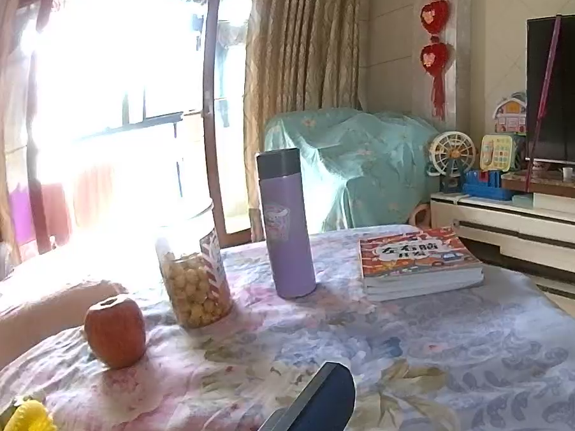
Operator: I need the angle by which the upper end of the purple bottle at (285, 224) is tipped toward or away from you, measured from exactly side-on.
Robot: Toward by 12°
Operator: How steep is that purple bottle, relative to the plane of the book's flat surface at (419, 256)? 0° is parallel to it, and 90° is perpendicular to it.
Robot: 88°
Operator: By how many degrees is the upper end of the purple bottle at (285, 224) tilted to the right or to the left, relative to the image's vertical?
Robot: Left by 8°
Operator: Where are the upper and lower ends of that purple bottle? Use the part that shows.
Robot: (277, 149) and (298, 298)
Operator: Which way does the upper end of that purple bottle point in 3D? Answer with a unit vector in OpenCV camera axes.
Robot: (-0.14, -0.97, -0.19)
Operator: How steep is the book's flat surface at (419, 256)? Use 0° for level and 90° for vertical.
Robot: 2°
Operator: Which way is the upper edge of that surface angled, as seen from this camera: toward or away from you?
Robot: Away
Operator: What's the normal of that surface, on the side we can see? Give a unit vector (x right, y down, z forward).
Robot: (-0.14, -0.97, -0.21)
